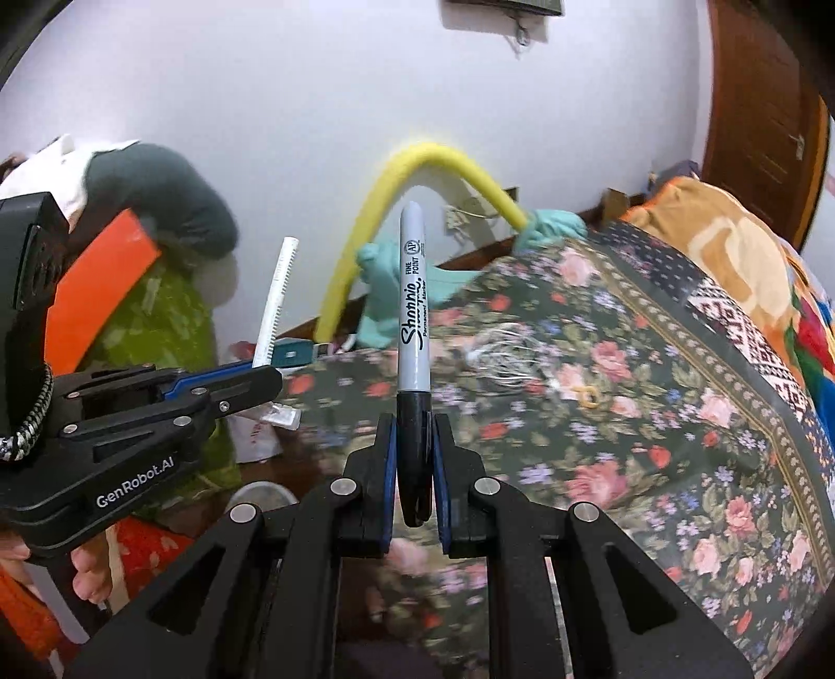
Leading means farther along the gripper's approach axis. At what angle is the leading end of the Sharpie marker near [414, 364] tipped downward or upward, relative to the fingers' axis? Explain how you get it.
Ends: upper [411, 202]; lower [415, 526]
Axis, lower to upper (right, down, forward): [-0.02, -0.88, 0.47]
Fingers: [-0.03, -0.24, 0.97]
Result: 48° upward
